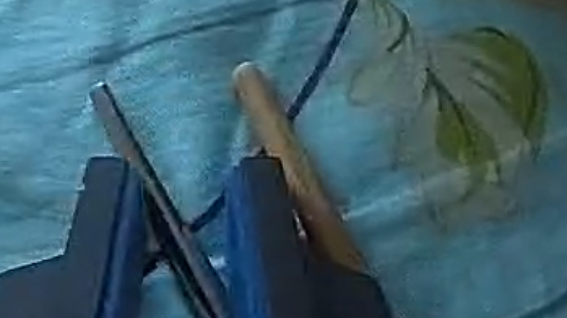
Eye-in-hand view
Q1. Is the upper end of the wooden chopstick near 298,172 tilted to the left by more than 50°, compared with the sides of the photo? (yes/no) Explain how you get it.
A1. Ends: upper 239,65; lower 356,278
Result: No.

